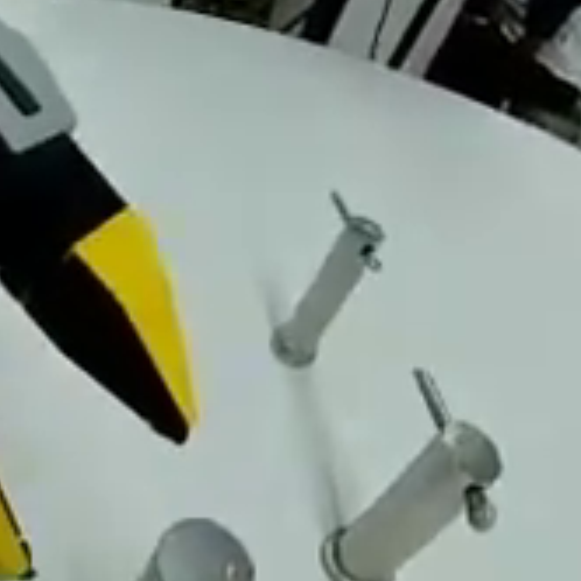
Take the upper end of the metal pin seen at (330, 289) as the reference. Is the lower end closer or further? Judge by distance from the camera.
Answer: further
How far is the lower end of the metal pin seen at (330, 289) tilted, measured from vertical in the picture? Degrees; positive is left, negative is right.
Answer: 33
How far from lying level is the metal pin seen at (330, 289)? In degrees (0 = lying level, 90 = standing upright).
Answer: 88°
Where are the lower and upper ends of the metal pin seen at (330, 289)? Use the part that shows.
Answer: (284, 360) and (376, 218)
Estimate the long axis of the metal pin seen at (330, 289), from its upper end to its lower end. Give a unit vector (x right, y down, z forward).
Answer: (-0.42, 0.72, 0.55)
